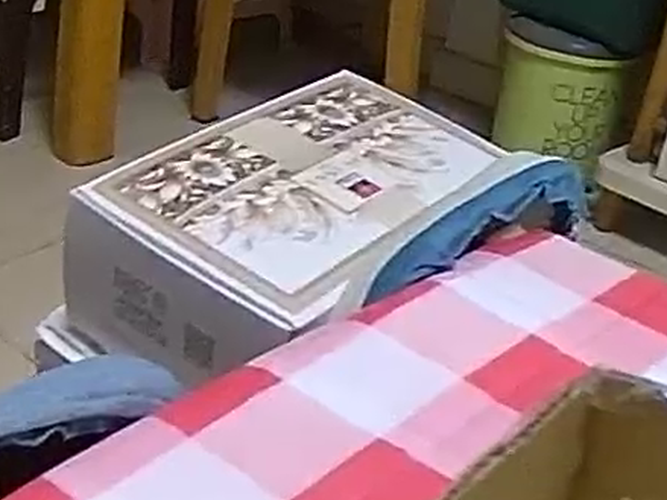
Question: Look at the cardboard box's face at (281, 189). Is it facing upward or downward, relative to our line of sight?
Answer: up

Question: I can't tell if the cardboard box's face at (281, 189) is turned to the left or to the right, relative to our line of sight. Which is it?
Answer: right

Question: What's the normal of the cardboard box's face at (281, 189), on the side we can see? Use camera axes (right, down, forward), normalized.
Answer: [0.16, -0.83, -0.54]

